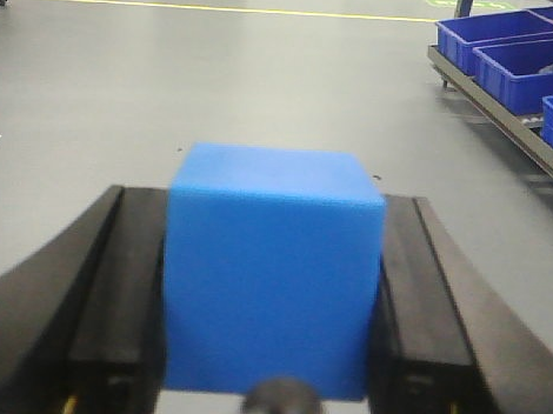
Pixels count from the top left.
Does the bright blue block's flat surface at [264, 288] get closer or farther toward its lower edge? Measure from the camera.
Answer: farther
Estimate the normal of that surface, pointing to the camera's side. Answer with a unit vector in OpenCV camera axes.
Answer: (0.00, 0.47, -0.88)
